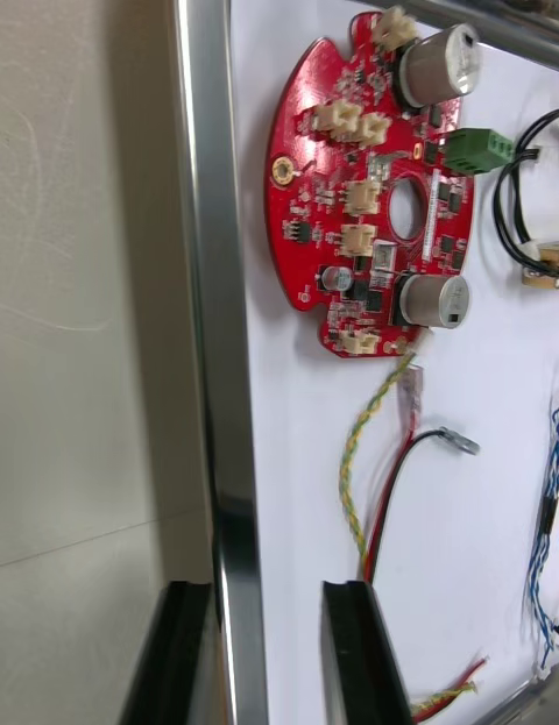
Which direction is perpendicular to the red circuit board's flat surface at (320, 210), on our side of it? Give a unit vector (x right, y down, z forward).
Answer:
x=0.56, y=0.16, z=-0.81
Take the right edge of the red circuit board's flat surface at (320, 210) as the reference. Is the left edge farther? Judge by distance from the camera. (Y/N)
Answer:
N
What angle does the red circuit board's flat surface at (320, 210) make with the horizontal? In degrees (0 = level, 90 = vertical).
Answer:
3°
